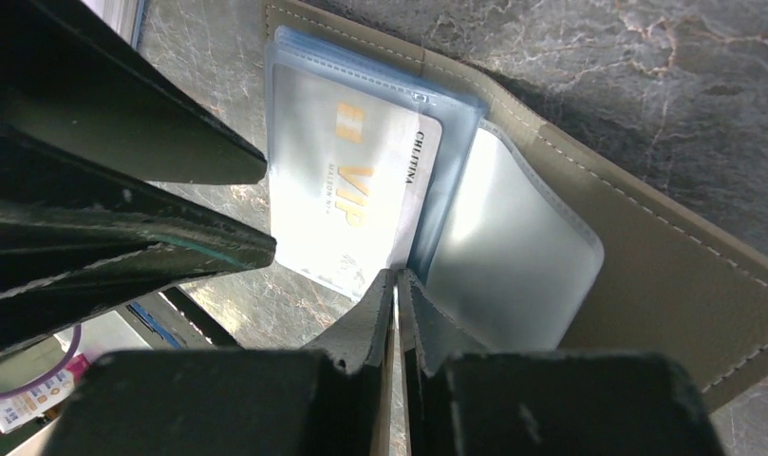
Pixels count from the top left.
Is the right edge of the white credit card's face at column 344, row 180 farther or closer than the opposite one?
Closer

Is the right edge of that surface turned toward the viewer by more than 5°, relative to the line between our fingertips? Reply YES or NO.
YES

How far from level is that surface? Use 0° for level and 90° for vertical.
9°

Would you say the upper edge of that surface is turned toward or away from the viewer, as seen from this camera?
Toward

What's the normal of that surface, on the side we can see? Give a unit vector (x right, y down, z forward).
[-0.45, 0.52, -0.73]

